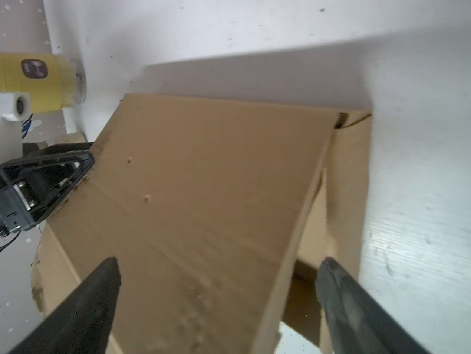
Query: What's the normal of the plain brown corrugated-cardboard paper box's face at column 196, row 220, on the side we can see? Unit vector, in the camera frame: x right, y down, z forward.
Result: (-0.47, -0.45, -0.76)
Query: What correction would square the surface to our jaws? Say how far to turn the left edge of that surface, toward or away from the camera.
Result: Turn it toward the camera by 31°
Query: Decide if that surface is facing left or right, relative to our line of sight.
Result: Left
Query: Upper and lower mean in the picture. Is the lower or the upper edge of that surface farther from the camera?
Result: The upper edge
